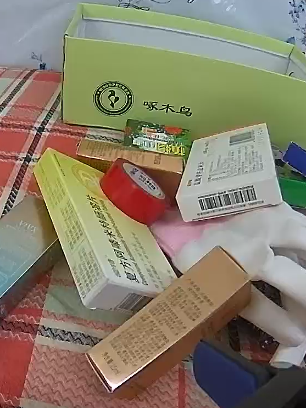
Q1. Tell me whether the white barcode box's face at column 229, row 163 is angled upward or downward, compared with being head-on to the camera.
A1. Up.

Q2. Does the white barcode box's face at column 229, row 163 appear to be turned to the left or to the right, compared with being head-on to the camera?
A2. Left.

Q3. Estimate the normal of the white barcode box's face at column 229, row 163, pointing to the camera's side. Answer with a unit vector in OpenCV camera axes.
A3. x=-0.32, y=-0.86, z=-0.39

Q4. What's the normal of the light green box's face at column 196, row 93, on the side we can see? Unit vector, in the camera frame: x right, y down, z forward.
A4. x=0.03, y=0.63, z=-0.77

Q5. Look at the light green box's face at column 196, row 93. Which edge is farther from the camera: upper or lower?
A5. Lower.

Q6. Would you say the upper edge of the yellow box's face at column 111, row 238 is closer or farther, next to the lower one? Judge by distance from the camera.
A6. Farther.

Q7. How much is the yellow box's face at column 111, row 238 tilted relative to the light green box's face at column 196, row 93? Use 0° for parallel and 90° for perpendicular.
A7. 77 degrees.

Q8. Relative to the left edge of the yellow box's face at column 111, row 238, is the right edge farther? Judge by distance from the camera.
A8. Yes.

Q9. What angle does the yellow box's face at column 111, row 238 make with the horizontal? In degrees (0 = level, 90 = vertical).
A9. 31 degrees.

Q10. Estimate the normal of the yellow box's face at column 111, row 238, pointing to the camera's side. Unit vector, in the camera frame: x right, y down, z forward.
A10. x=0.63, y=-0.72, z=-0.28

